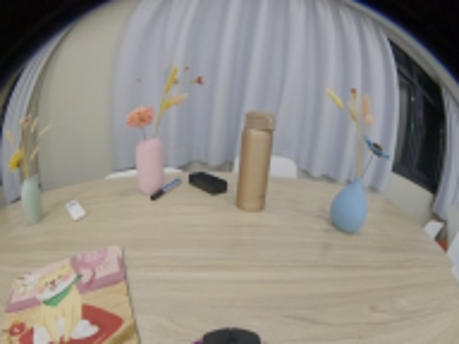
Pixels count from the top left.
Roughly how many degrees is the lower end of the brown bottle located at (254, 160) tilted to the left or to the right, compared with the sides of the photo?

5 degrees left

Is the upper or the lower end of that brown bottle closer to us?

upper

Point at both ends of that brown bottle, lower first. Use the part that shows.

(250, 211) and (259, 111)

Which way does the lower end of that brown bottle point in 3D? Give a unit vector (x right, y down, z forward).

x=-0.04, y=0.97, z=0.24

